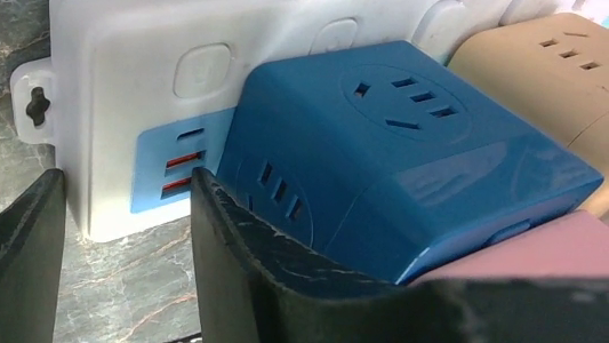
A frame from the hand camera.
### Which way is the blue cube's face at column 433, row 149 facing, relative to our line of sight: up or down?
Up.

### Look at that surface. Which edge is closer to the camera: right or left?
The left edge.

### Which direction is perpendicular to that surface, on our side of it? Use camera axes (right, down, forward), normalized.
x=0.31, y=-0.68, z=-0.67

